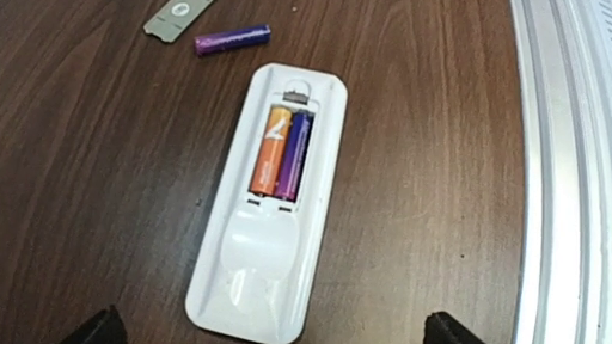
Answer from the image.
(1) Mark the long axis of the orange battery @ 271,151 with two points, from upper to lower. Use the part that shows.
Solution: 282,107 and 260,194
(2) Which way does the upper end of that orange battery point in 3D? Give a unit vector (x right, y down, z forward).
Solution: (0.18, -0.90, 0.39)
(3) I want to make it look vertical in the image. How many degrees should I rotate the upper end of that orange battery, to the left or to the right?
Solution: turn it left by 14°
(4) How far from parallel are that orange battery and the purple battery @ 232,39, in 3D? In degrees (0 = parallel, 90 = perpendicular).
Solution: 63°
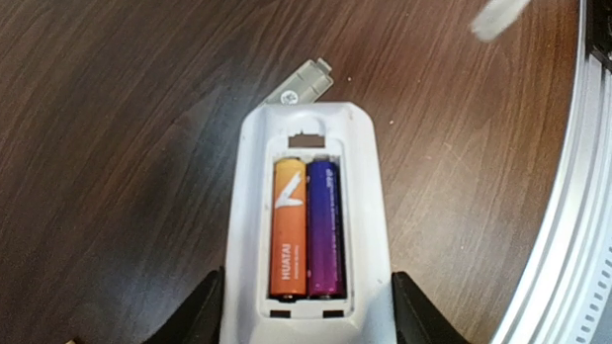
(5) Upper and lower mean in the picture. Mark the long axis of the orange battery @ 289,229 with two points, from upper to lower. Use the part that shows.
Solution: 290,159 and 287,298
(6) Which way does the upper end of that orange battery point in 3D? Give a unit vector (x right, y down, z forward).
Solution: (0.00, -0.87, 0.49)
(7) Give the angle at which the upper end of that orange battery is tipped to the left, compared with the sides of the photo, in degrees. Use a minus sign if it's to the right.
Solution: -1
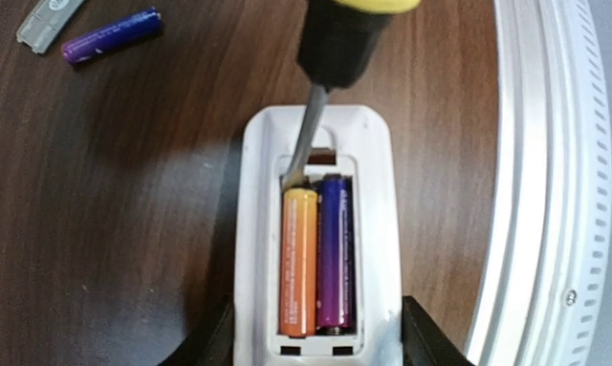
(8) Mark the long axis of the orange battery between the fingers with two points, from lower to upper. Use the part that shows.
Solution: 298,337 and 300,188
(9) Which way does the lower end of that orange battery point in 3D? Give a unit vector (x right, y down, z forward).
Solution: (-0.02, 0.96, -0.29)
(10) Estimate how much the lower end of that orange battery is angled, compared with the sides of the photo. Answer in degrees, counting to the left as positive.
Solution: 1
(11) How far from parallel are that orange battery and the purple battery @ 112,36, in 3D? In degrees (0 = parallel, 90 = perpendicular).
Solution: 62°
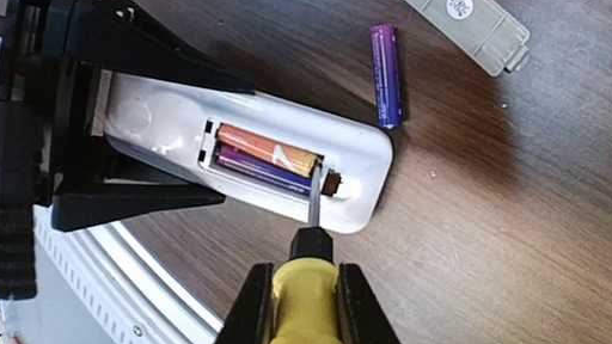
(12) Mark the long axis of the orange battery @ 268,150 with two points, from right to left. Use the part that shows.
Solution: 318,168 and 218,130
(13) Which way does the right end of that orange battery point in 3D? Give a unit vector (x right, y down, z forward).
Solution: (0.94, 0.34, -0.01)
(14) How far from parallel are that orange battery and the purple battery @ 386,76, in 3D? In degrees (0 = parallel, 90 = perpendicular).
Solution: 66°
